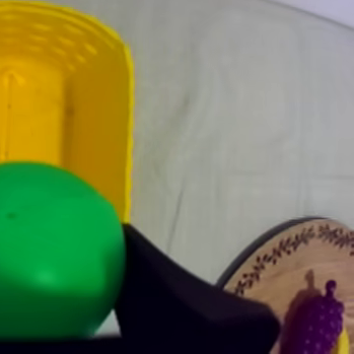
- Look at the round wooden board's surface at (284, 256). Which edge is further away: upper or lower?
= lower
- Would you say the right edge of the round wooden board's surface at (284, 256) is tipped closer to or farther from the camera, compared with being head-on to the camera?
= farther
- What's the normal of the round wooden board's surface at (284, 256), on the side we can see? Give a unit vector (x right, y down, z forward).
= x=0.37, y=0.11, z=-0.92
